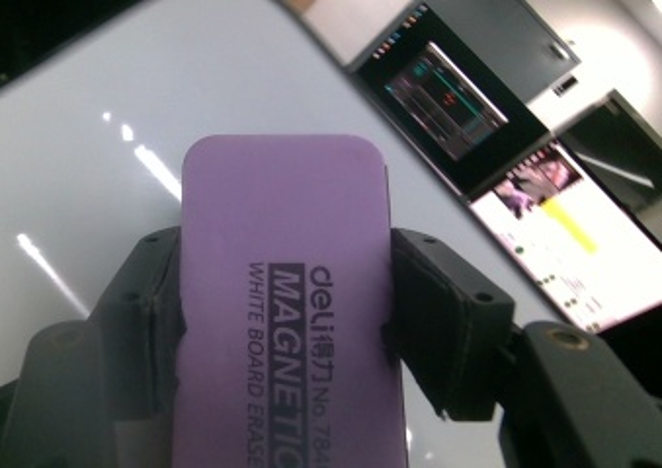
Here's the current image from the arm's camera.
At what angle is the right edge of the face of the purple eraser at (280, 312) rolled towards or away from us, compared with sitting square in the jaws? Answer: 0°
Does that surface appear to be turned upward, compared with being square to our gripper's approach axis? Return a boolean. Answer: True
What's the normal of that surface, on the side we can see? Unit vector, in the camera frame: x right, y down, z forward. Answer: (0.20, -0.10, -0.97)
